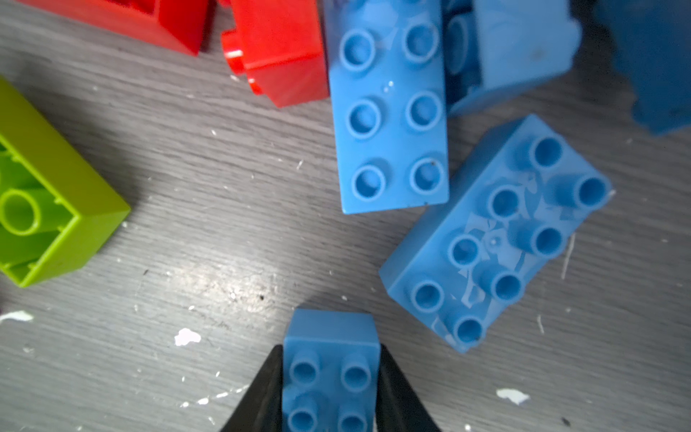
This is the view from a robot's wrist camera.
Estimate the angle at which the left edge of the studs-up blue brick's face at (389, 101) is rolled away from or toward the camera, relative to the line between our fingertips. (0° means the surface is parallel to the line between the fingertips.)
2 degrees away
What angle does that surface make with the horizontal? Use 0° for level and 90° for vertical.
1 degree
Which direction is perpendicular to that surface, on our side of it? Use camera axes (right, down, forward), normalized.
(0.03, 0.15, -0.99)
